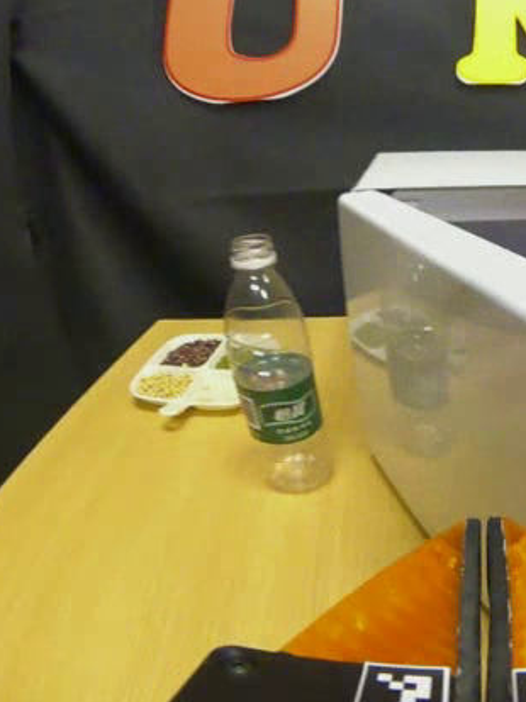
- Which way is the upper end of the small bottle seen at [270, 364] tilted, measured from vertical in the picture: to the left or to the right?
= left
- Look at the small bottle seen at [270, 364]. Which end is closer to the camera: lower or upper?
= upper
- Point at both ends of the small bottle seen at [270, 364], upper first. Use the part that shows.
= [249, 235] and [303, 491]
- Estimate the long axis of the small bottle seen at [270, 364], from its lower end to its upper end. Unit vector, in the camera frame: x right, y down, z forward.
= (-0.16, -0.94, -0.28)
